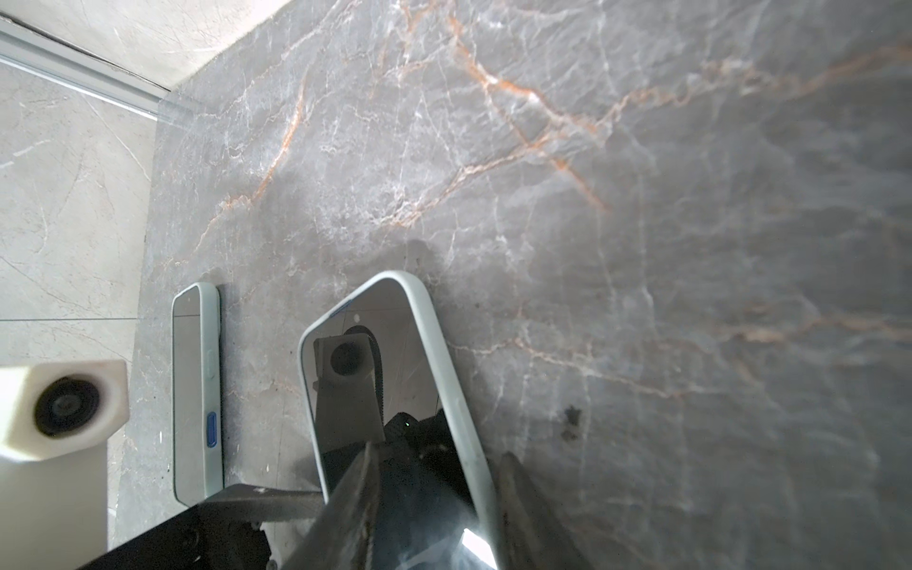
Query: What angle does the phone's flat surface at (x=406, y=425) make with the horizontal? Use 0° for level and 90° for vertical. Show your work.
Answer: Normal (right, down, forward): (-0.52, -0.10, -0.85)
Up: (-0.55, -0.06, -0.83)
Result: 3 degrees
